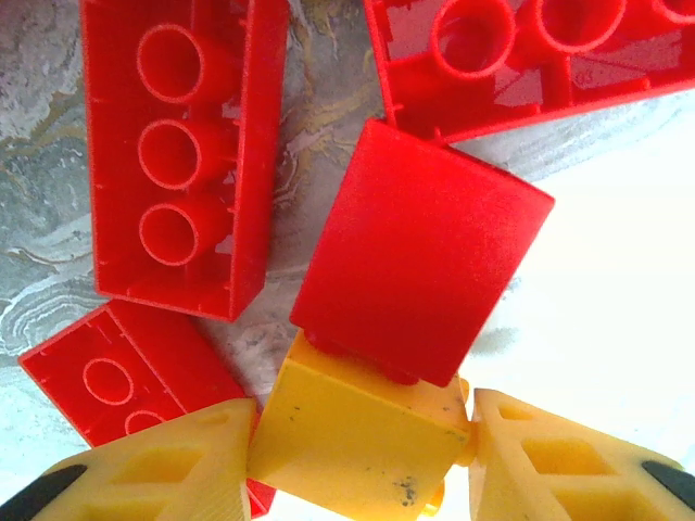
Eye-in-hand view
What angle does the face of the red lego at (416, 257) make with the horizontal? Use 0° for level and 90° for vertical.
1°.
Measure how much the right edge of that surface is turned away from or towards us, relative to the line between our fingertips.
Towards by 7°.
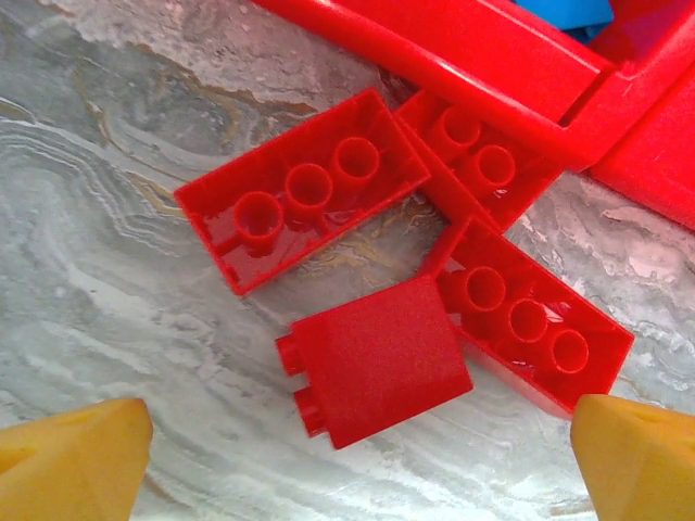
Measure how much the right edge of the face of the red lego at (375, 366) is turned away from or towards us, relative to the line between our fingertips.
Away by 11°.
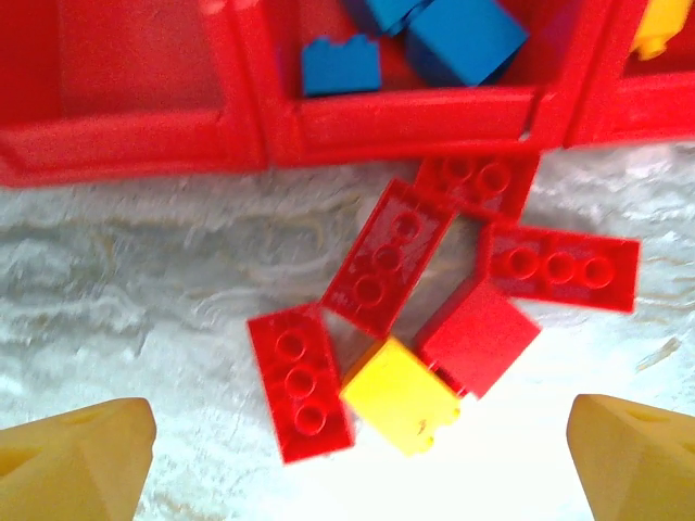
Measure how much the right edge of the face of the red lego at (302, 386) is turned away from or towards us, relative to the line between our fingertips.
Towards by 1°.
